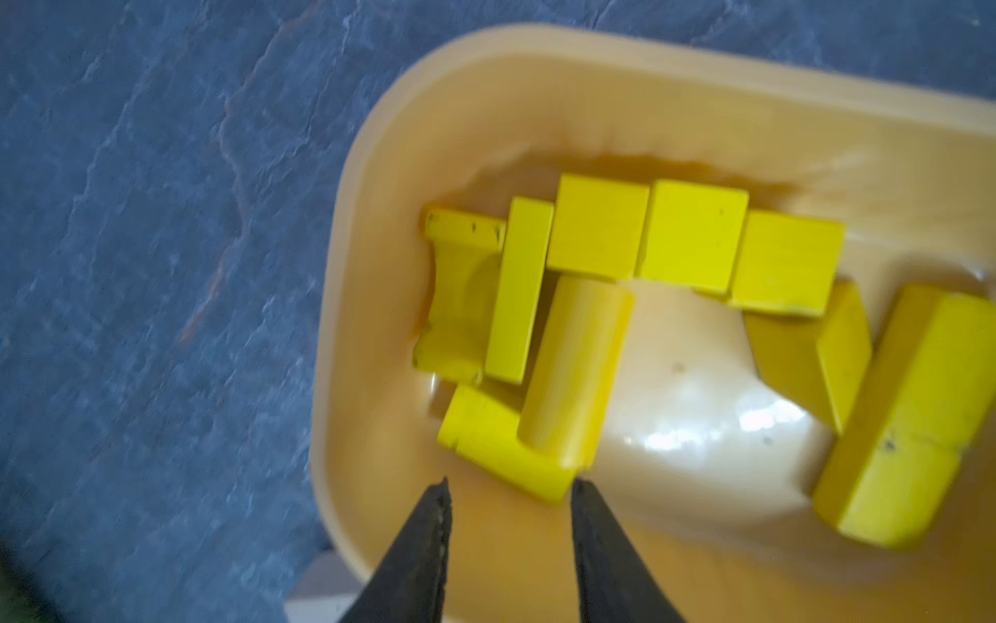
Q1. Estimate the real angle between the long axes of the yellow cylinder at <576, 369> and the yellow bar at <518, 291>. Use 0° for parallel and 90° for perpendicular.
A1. 7°.

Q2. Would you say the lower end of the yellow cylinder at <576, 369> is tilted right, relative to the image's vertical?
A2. No.

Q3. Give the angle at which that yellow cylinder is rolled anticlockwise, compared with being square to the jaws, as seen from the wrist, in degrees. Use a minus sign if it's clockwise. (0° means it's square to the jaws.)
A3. -14

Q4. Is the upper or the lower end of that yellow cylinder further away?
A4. The lower end.

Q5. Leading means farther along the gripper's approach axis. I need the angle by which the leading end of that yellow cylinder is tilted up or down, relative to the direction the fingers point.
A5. Up by 70°.

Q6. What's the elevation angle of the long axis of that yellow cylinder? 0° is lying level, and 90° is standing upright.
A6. 6°.

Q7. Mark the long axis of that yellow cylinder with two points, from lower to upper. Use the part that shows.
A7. <553, 463> and <597, 280>

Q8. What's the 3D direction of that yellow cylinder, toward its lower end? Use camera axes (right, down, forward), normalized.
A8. x=-0.22, y=0.97, z=0.12

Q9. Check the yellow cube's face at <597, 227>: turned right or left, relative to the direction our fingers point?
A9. Left.

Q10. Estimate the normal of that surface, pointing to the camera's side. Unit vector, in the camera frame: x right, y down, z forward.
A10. x=-0.19, y=0.17, z=-0.97

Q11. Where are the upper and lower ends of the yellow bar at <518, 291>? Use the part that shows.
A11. <535, 199> and <502, 381>

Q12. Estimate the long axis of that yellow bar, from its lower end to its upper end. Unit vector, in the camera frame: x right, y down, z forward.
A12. x=0.17, y=-0.96, z=-0.24

